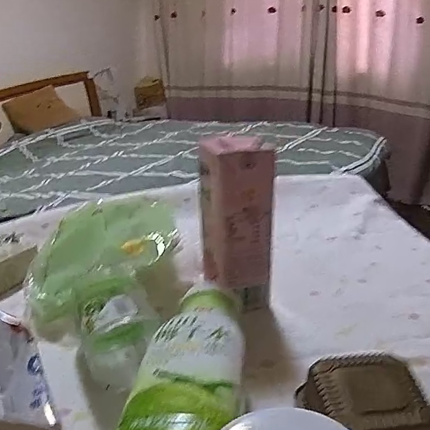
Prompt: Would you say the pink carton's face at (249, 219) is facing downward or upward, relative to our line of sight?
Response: Downward.

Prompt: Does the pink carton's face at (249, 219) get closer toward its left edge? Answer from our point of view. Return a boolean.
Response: True

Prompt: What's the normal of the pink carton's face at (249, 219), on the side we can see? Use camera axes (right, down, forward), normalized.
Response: [0.25, 0.31, -0.92]

